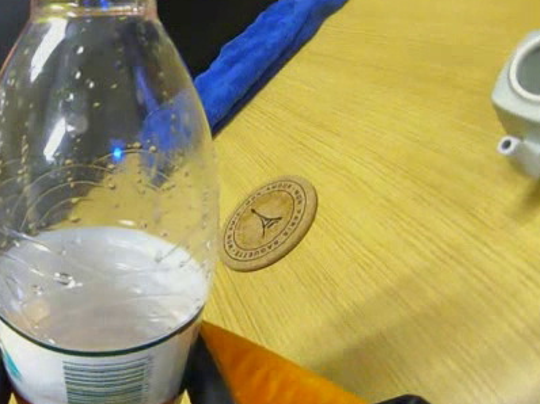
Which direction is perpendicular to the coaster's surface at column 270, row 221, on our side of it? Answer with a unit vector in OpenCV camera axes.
x=-0.60, y=-0.57, z=-0.56
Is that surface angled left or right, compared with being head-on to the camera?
left
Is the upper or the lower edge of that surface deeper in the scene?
upper
